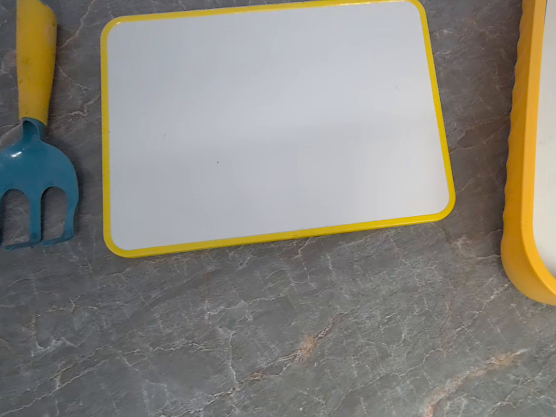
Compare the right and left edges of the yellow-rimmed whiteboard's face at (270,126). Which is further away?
Left
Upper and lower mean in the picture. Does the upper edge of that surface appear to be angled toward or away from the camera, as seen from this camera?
Away
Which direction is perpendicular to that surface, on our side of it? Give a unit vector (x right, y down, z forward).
(-0.20, -0.35, -0.92)
